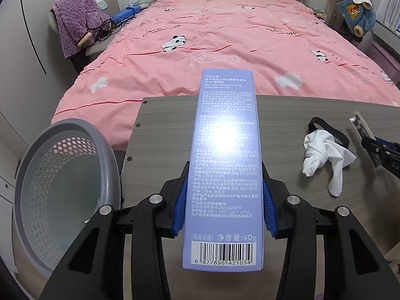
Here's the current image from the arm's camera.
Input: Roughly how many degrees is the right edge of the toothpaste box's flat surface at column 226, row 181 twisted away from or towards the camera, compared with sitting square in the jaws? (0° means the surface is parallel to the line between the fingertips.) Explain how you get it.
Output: Normal (right, down, forward): [-0.09, -0.41, -0.91]
Line between the fingertips: [0.99, 0.01, -0.13]
Result: 1 degree away
